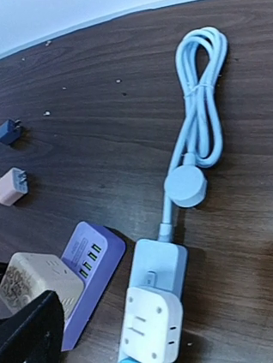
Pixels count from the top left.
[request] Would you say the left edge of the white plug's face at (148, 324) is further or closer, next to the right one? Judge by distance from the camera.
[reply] Further
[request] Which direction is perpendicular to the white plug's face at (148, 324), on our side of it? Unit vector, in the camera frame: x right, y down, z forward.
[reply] [-0.78, -0.21, -0.59]
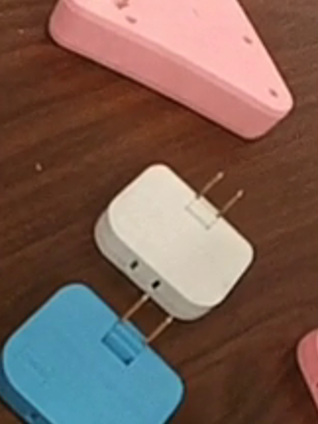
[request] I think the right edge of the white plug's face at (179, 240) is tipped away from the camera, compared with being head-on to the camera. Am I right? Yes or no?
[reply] Yes
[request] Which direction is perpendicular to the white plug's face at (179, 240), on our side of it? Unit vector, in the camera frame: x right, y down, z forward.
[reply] [0.46, -0.52, -0.72]
